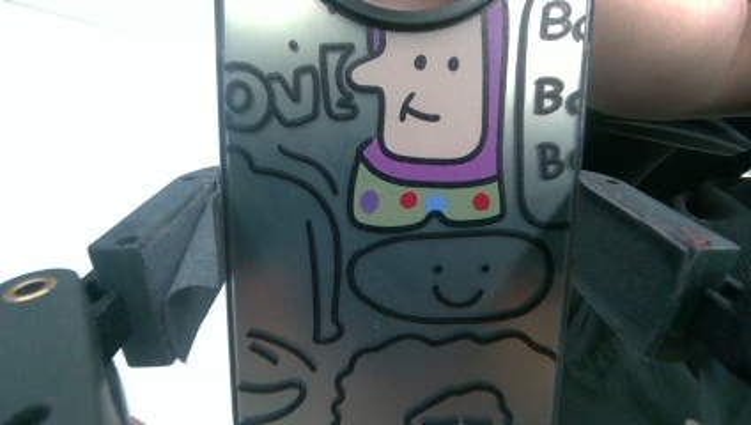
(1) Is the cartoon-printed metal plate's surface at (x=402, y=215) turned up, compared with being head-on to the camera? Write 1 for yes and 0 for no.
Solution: 0
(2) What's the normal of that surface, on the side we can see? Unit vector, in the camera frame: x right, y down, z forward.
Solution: (0.03, 0.20, -0.98)
